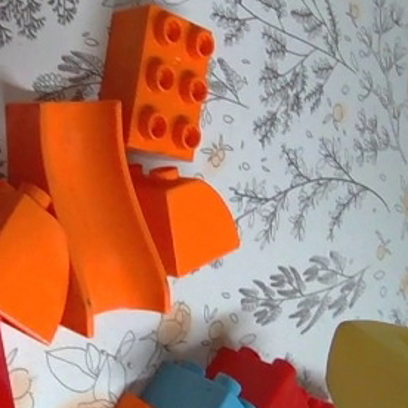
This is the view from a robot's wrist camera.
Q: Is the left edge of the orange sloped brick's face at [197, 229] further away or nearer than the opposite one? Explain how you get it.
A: Normal (right, down, forward): [0.75, 0.08, -0.65]
Result: Nearer
